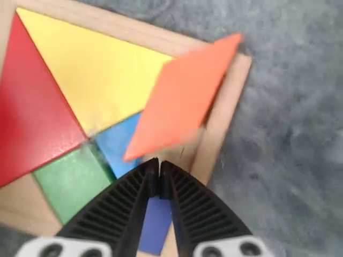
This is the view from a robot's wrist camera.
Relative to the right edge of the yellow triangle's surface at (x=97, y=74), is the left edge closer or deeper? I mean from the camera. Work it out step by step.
Normal (right, down, forward): [-0.08, 0.14, -0.99]
Result: Deeper
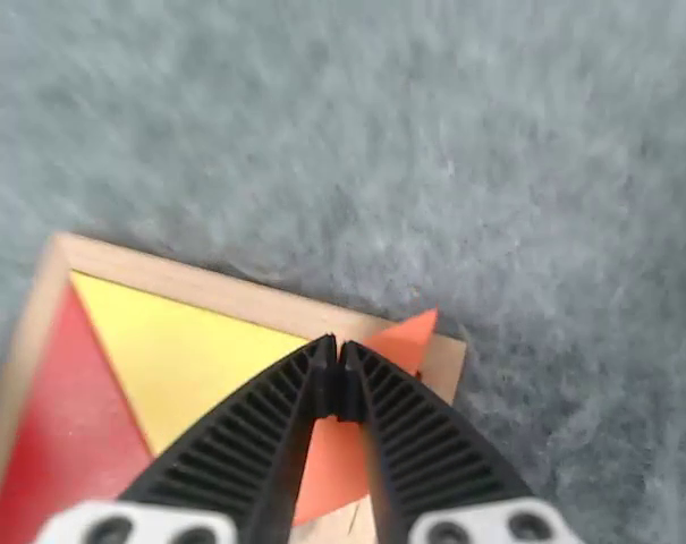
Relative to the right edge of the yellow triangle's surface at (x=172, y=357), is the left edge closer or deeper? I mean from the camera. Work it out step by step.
Normal (right, down, forward): [-0.16, -0.14, -0.98]
Result: Deeper
